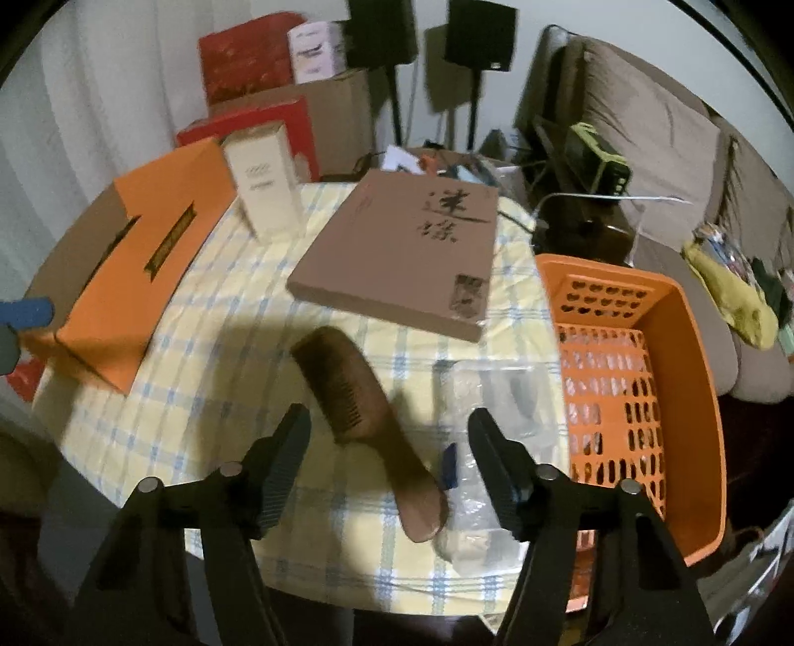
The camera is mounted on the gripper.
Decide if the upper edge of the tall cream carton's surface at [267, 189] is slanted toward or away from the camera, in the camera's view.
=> Toward the camera.
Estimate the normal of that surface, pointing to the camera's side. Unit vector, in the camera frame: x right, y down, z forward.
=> x=0.14, y=0.82, z=-0.55
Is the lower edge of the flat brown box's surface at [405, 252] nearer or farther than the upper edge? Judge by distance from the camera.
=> Nearer.
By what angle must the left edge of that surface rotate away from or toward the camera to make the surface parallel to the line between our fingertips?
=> Turn it 2 deg toward the camera.
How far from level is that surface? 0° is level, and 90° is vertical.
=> 2 deg.
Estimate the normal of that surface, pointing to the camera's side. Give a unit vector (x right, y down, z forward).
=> x=-0.01, y=-0.57, z=-0.82
